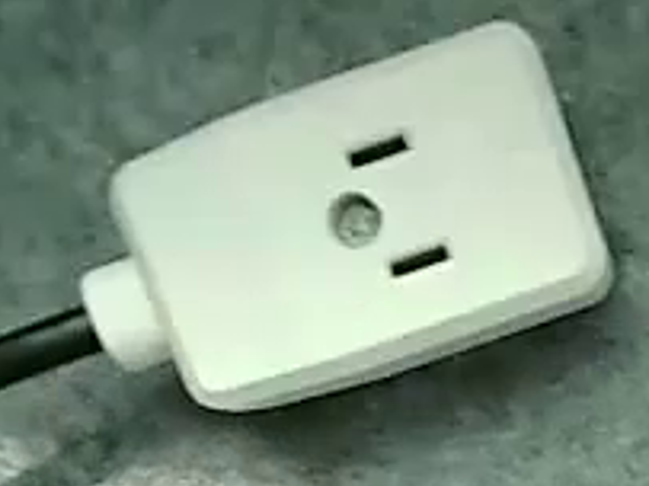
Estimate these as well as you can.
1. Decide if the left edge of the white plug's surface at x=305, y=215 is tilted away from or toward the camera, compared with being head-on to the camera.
Away.
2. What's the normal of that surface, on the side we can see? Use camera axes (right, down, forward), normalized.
(-0.27, -0.08, -0.96)
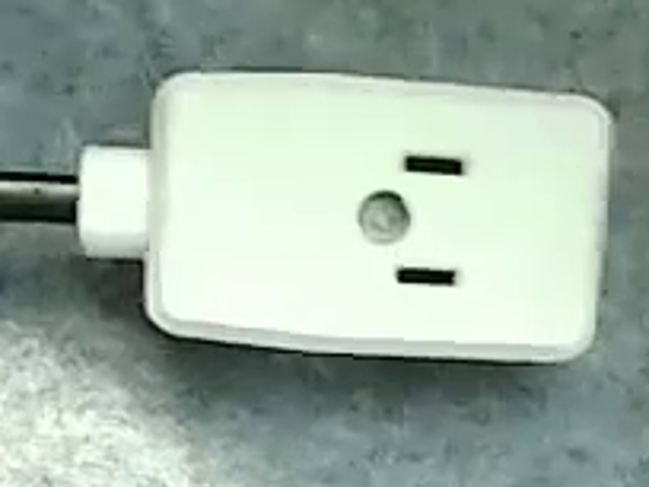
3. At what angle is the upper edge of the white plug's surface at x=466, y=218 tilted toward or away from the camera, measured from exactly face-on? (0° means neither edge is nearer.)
Toward by 2 degrees.
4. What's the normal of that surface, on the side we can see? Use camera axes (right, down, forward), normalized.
(0.04, 0.04, -1.00)
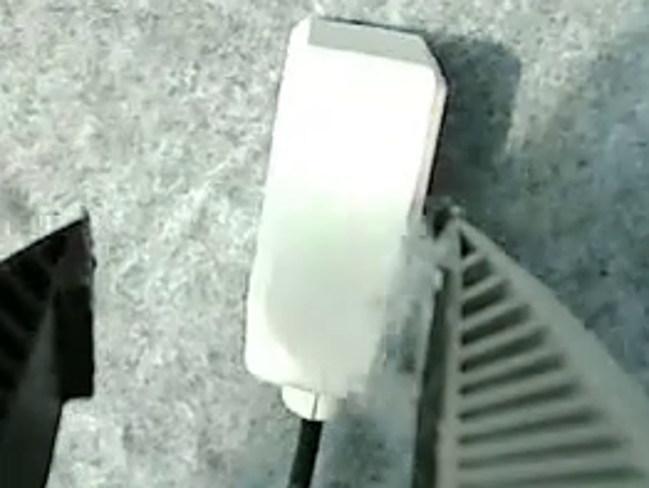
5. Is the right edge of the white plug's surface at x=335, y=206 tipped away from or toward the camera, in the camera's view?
Toward.
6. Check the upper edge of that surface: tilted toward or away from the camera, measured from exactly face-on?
Toward.
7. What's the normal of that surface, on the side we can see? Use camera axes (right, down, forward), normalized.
(-0.16, 0.33, -0.93)
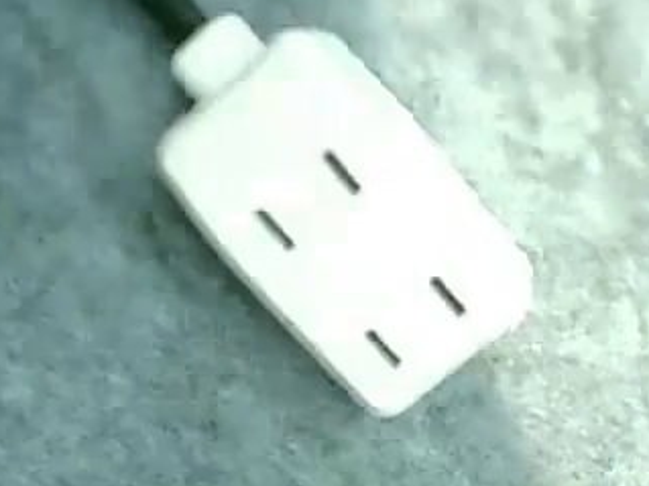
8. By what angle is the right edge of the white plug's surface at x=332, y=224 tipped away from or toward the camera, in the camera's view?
Toward by 9 degrees.
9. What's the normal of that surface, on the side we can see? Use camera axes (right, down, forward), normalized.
(-0.17, 0.16, -0.97)
